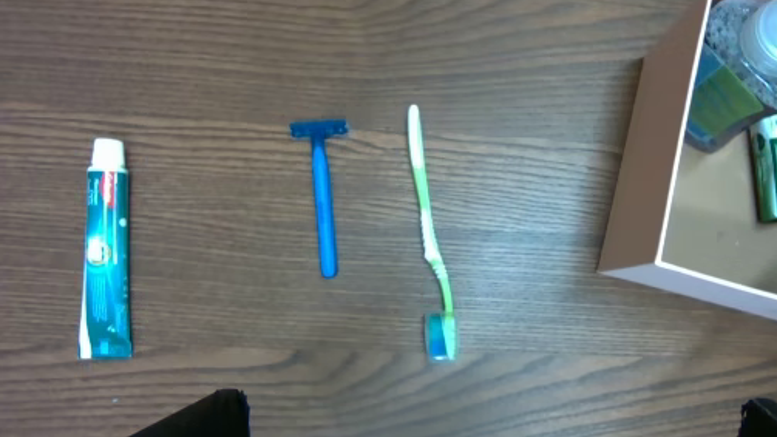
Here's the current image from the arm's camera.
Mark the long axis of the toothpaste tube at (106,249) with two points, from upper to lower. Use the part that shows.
(106,138) and (106,359)
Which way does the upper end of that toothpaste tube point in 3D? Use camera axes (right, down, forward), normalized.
[-0.02, -1.00, 0.08]
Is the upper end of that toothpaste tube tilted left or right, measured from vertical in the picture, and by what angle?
0 degrees
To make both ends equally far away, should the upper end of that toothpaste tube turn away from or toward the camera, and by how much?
Turn it 1 degree toward the camera
